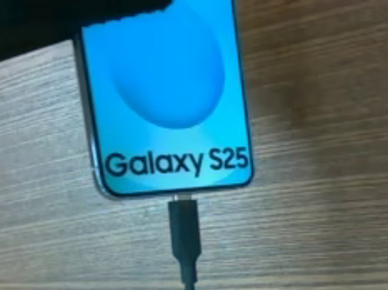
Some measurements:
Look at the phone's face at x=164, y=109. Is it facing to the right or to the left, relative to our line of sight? Right.
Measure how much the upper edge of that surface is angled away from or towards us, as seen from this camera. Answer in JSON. {"direction": "away", "degrees": 12}
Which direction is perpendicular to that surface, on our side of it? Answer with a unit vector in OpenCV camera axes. (0.26, -0.15, -0.95)
